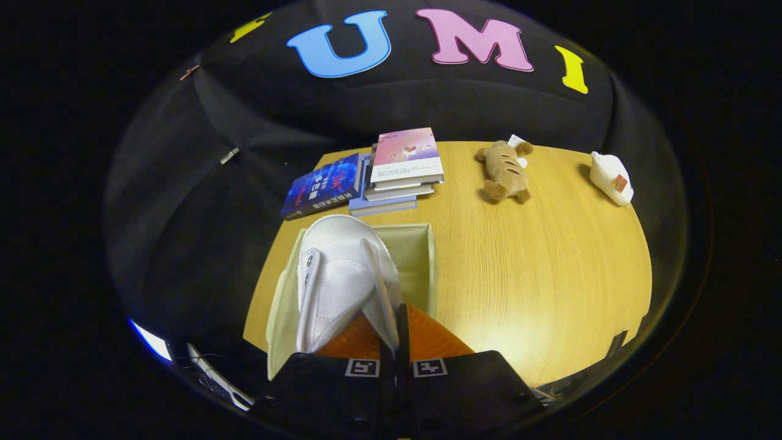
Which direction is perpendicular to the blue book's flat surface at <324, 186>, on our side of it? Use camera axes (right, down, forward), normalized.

(-0.38, -0.50, -0.78)

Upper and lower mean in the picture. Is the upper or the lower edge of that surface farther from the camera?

the upper edge

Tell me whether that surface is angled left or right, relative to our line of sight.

left

